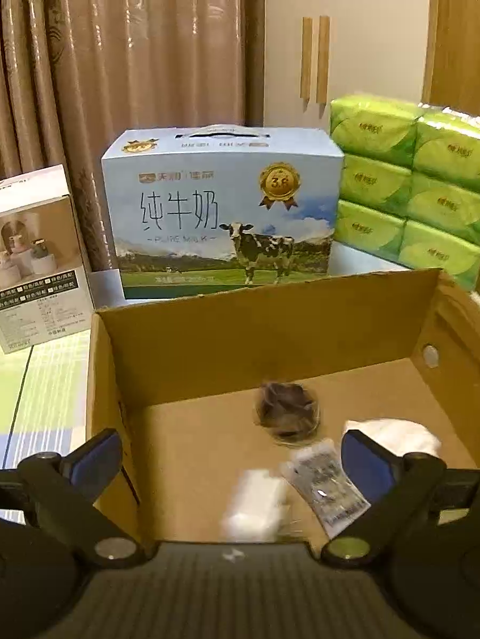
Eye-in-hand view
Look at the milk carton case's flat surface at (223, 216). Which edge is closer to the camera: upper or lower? Upper
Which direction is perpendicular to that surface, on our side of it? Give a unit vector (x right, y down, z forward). x=0.03, y=0.63, z=-0.78
